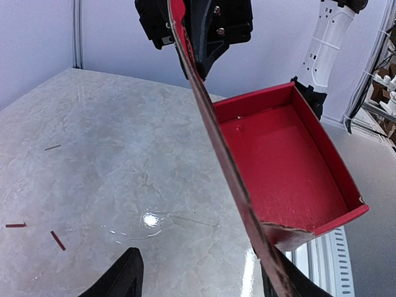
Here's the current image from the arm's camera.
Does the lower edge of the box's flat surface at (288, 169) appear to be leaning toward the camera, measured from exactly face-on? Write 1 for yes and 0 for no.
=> 1
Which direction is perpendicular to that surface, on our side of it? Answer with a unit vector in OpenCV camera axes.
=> x=-0.20, y=-0.51, z=-0.84
